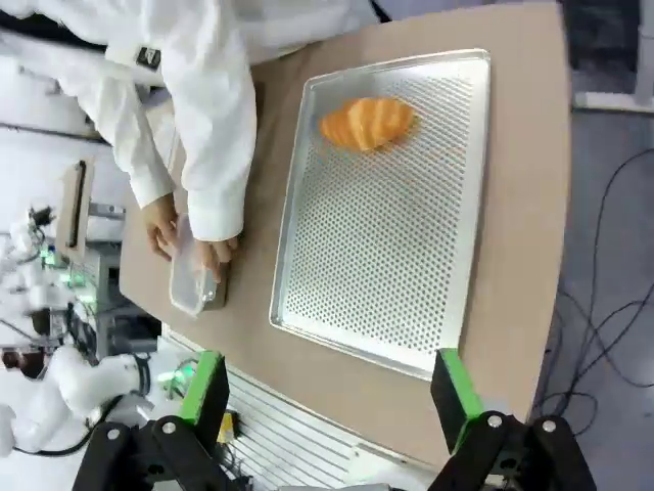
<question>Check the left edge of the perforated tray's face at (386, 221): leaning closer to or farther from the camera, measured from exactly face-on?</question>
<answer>Farther from the camera.</answer>
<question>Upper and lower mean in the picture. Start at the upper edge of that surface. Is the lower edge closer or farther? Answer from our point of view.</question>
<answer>Closer.</answer>
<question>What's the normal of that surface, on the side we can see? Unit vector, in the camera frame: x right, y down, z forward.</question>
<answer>x=-0.65, y=-0.09, z=-0.76</answer>
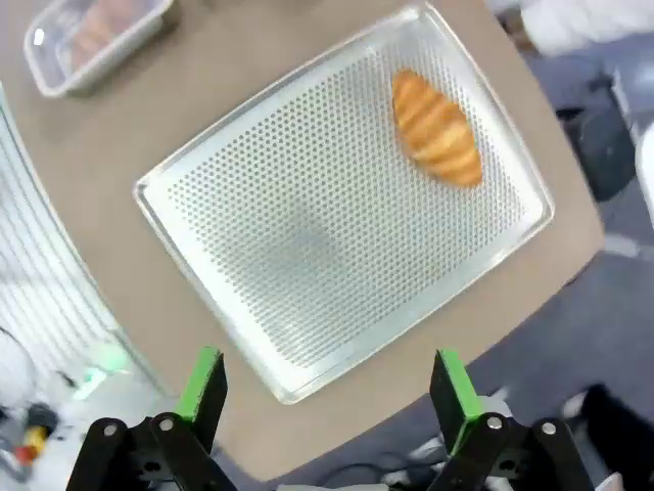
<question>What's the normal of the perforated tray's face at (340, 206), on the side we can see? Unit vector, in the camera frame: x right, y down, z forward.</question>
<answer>x=0.08, y=0.11, z=-0.99</answer>
